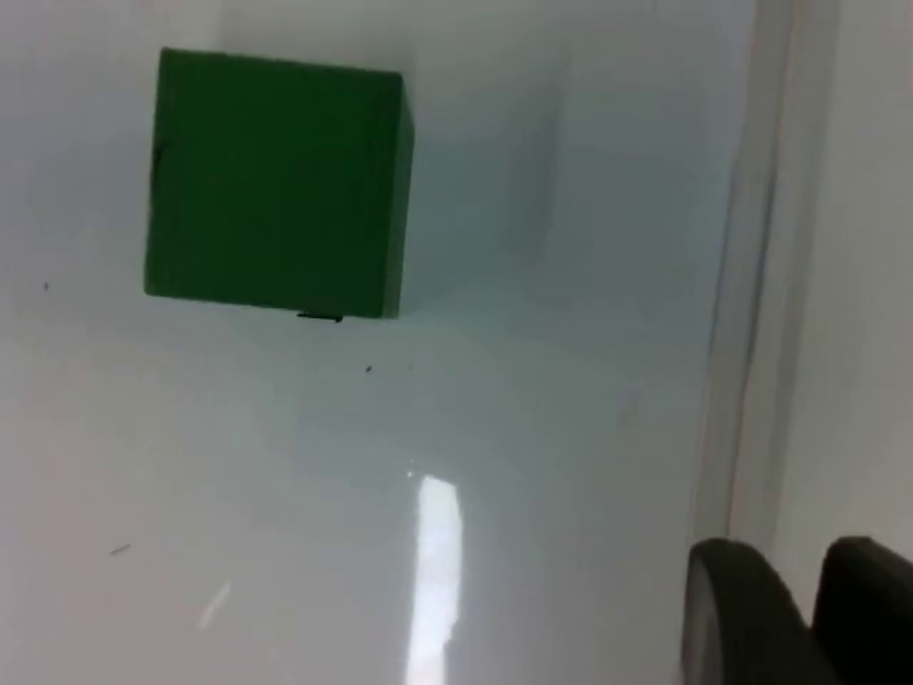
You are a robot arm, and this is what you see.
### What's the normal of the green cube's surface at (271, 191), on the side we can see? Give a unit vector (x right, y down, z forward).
(0.00, -0.02, -1.00)

